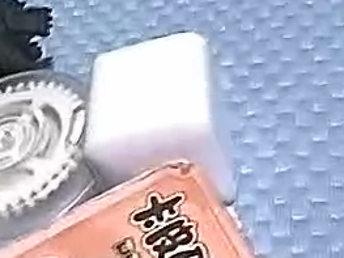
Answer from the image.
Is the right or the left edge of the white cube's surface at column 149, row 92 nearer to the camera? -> right
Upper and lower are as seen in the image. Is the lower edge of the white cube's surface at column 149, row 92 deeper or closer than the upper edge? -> closer
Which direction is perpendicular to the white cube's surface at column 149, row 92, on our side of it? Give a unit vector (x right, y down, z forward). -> [-0.27, -0.67, -0.69]
